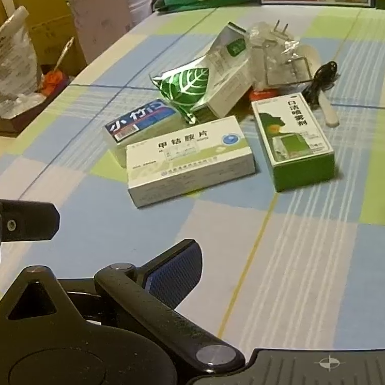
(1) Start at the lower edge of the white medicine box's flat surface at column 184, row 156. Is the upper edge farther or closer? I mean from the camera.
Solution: Farther.
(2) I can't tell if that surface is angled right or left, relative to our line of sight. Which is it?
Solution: Left.
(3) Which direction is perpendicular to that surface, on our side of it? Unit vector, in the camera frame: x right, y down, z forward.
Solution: (-0.24, -0.70, -0.67)
